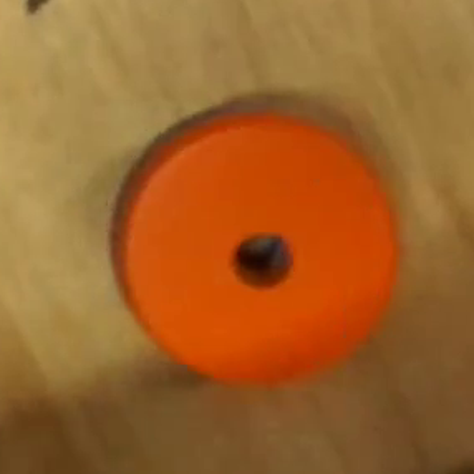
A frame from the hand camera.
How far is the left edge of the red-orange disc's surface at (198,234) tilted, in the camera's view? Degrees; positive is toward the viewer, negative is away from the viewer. 1
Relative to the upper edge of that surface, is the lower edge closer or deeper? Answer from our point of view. Deeper
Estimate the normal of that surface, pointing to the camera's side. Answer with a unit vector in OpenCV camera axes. [0.05, 0.22, -0.98]
